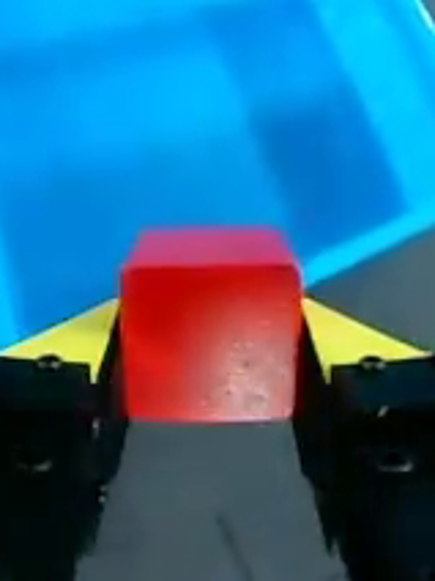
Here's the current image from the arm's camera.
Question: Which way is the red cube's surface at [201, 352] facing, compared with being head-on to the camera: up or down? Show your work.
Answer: Normal (right, down, forward): [0.03, 0.18, -0.98]
Result: Down.

